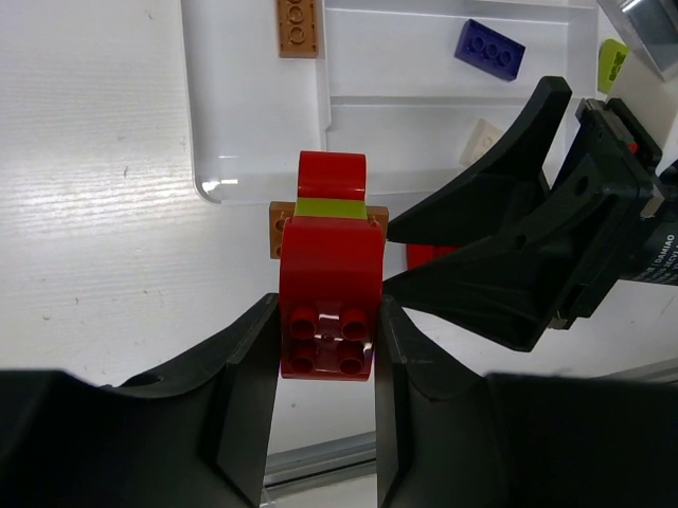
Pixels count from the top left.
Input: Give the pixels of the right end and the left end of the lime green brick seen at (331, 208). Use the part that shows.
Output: (367, 210) and (295, 206)
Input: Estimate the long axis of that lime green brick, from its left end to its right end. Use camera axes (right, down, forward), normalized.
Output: [1.00, 0.05, 0.03]
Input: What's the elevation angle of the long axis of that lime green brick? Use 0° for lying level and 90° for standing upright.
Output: 14 deg
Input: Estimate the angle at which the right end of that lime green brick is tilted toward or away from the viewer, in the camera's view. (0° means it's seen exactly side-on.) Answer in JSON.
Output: {"direction": "none", "degrees": 0}
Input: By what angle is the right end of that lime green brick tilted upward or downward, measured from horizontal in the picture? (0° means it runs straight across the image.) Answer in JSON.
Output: {"direction": "down", "degrees": 3}
